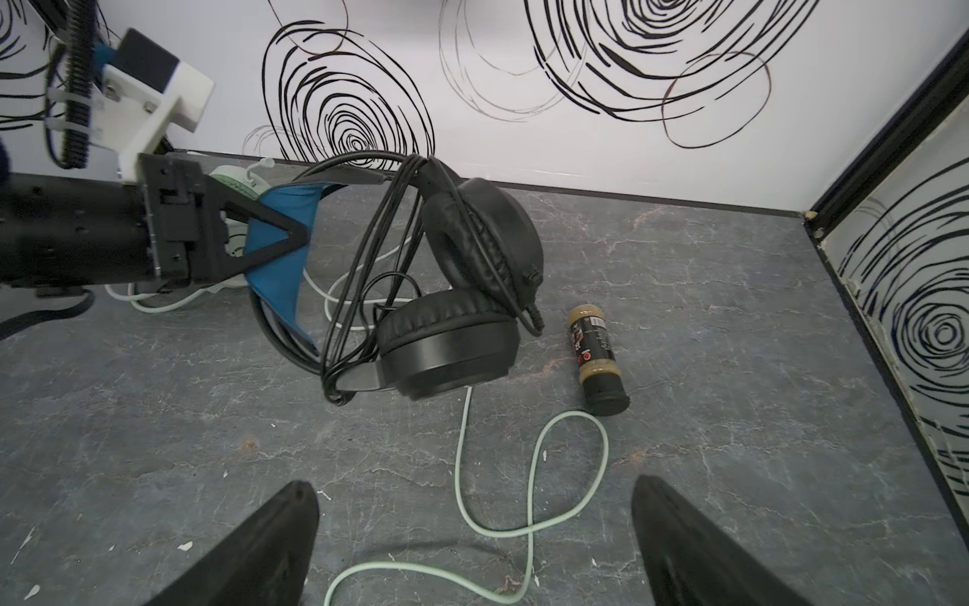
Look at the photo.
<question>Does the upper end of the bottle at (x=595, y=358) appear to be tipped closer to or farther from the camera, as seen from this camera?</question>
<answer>farther</answer>
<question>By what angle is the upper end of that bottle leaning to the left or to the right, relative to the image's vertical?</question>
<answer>left by 13°</answer>
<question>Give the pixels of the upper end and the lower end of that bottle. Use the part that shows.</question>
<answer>(x=582, y=305) and (x=607, y=416)</answer>
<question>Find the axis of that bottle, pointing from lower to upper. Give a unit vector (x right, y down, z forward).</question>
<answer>[-0.02, -0.80, 0.60]</answer>
